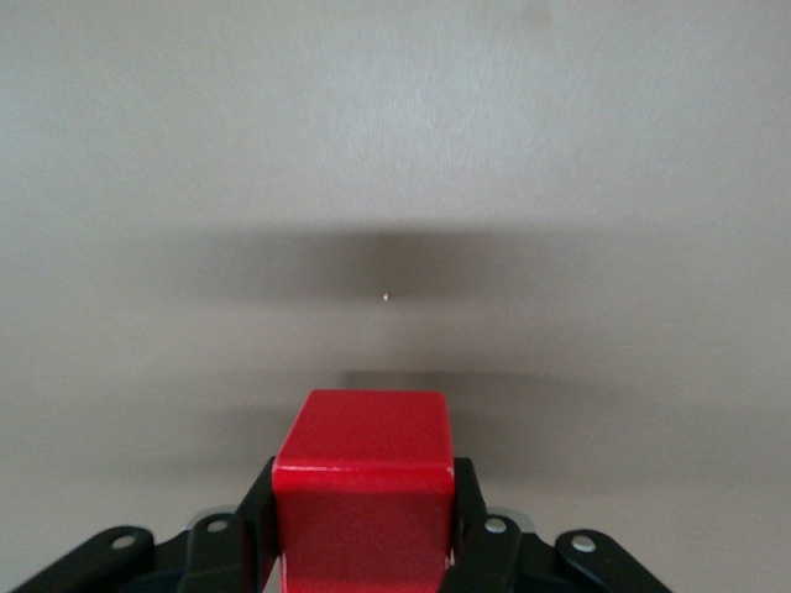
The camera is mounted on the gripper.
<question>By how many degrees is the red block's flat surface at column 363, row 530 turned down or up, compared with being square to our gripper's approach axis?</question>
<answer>7 degrees down</answer>
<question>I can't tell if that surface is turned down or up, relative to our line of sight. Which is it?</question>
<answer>Down</answer>
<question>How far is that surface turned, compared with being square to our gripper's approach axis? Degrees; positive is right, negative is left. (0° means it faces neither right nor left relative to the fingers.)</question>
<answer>1</answer>
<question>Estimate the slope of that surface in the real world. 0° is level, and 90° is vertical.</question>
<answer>4 degrees</answer>
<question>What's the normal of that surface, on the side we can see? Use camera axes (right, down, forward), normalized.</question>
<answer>x=0.01, y=0.19, z=-0.98</answer>
